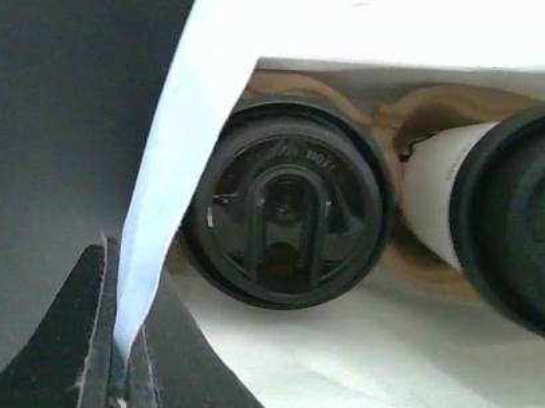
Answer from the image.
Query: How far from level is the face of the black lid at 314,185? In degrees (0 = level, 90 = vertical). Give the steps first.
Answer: Normal (right, down, forward): (0.23, 0.27, -0.93)
Up: (0.31, 0.16, -0.94)
Result: 8 degrees.
